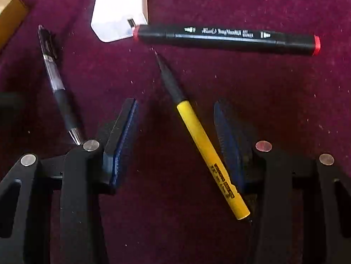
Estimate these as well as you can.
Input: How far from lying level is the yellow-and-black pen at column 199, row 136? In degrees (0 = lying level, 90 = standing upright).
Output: 1 degree.
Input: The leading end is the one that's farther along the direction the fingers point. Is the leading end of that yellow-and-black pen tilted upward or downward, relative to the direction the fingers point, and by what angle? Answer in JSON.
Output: {"direction": "up", "degrees": 34}
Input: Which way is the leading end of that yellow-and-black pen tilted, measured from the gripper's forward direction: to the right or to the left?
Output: Left.
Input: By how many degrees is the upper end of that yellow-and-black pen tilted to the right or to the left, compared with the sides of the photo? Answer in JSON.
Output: {"direction": "left", "degrees": 28}
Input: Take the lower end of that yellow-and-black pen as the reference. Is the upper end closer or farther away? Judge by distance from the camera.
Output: Farther away.
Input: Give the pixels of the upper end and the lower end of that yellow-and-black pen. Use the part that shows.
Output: column 155, row 52 and column 244, row 217
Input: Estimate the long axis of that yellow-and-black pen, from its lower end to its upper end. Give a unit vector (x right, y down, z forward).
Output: [-0.41, -0.87, 0.28]
